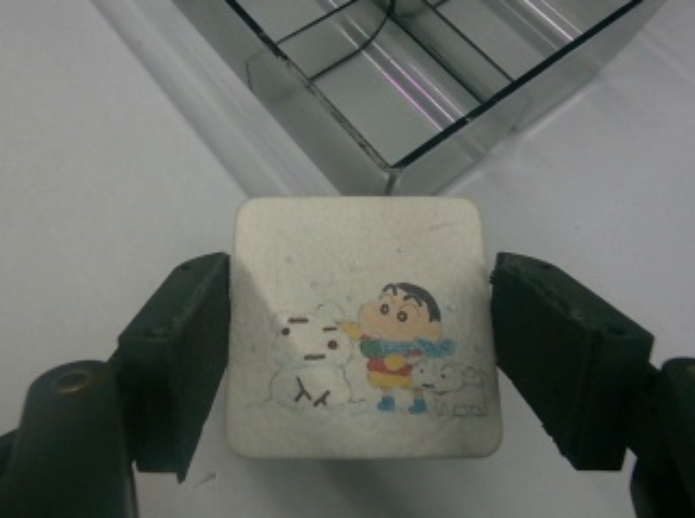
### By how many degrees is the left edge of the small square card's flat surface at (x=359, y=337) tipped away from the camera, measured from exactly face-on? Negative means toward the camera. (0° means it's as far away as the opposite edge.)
-3

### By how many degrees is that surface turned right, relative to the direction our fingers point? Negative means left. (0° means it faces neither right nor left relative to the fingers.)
-2

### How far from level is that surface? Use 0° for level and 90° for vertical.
4°.

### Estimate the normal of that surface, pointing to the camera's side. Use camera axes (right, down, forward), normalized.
x=0.03, y=-0.29, z=-0.96

